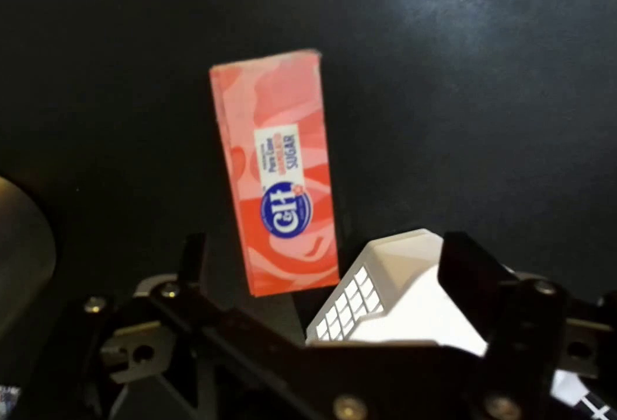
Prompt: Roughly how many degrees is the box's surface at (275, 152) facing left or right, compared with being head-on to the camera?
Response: 3° right

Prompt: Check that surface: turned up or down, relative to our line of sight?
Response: down

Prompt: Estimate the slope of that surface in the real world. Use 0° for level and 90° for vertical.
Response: 3°

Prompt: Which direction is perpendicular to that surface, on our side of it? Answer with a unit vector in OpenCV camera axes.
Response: x=0.13, y=0.36, z=-0.93

